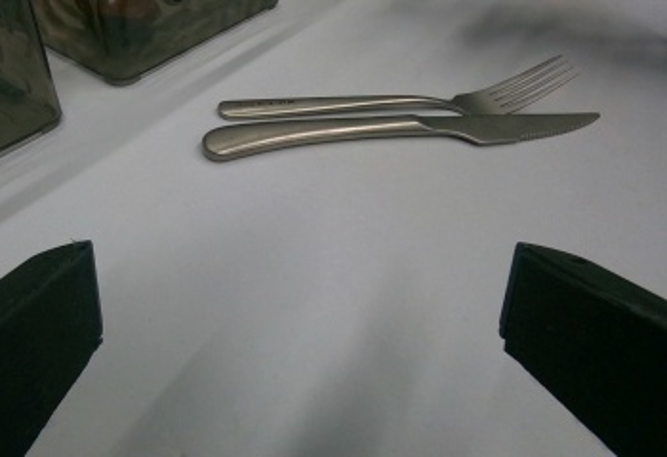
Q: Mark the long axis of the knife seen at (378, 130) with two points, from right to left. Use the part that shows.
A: (598, 122) and (203, 137)
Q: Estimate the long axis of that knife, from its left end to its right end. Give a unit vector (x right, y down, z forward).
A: (0.93, -0.09, 0.37)
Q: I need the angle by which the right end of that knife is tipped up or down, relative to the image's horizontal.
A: up by 2 deg
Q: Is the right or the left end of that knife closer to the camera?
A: left
